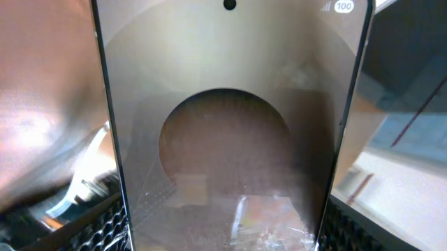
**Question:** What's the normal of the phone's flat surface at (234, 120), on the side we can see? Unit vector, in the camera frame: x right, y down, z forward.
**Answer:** x=-0.03, y=0.33, z=-0.94

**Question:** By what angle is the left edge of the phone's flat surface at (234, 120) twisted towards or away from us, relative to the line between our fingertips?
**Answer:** 1° away from us.

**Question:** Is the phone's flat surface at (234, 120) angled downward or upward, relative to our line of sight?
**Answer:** Downward.

